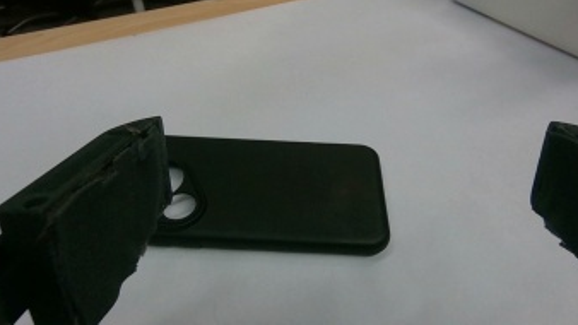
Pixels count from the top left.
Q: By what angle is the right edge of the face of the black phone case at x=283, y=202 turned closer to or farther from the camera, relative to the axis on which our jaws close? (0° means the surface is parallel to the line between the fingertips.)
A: 3° farther from the camera
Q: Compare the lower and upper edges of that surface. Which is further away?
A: The upper edge
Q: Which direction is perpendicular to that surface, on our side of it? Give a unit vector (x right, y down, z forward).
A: [0.01, -0.68, -0.73]
